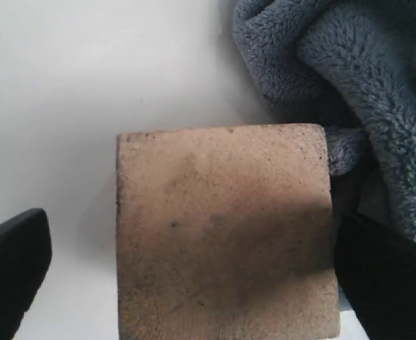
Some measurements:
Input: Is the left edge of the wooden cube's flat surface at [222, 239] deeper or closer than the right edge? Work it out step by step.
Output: Normal (right, down, forward): (0.14, -0.03, -0.99)
Result: closer
